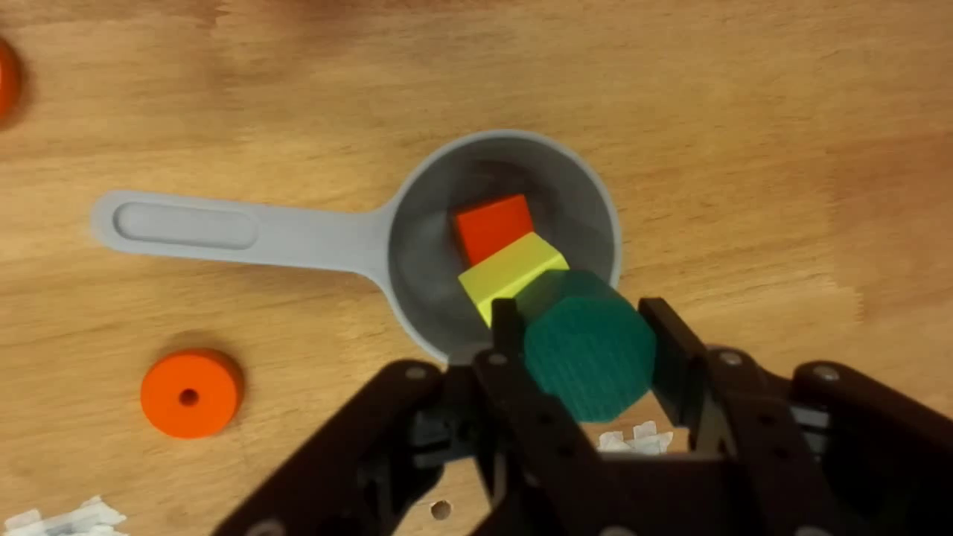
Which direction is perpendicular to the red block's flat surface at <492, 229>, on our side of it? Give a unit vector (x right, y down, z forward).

[0.19, 0.16, -0.97]

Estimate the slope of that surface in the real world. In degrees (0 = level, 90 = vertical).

2°

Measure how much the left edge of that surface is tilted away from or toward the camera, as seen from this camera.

toward by 13°

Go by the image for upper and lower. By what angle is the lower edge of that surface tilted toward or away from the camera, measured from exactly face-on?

away by 5°

